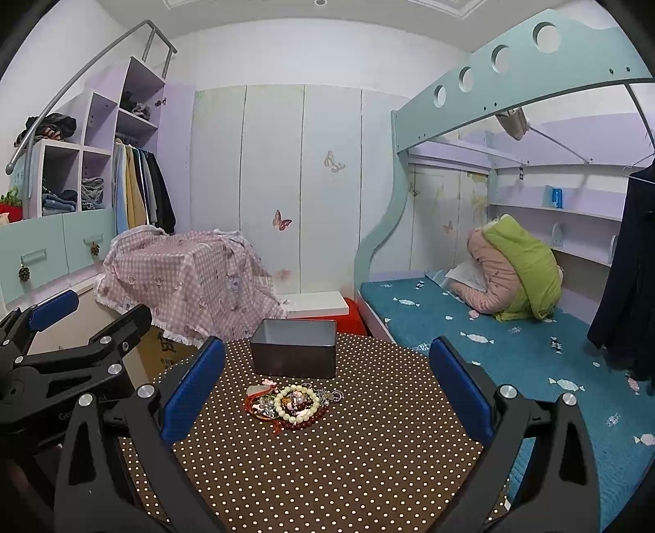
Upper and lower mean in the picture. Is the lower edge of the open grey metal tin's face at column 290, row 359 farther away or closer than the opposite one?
farther away
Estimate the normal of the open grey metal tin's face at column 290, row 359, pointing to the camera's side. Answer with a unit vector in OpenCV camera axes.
[-0.05, 0.25, -0.97]
